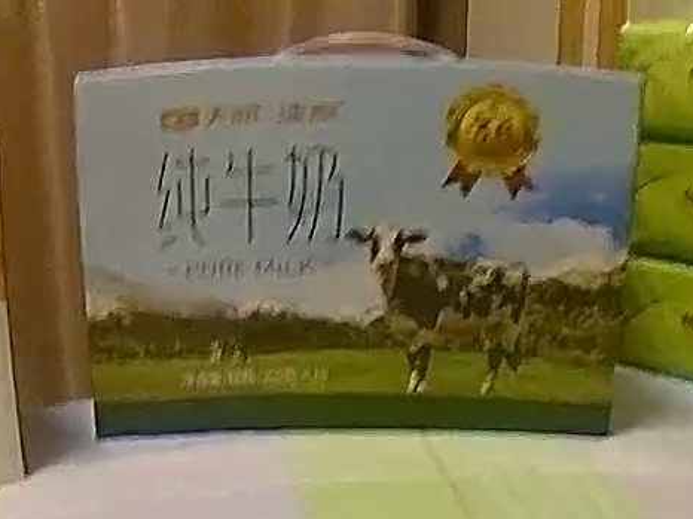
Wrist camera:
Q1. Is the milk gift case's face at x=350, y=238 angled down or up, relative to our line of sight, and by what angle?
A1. down by 7 deg

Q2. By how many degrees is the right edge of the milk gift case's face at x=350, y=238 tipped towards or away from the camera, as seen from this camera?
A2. towards by 1 deg

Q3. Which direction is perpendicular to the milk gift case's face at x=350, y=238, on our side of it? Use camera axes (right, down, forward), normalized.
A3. (-0.01, 0.14, -0.99)

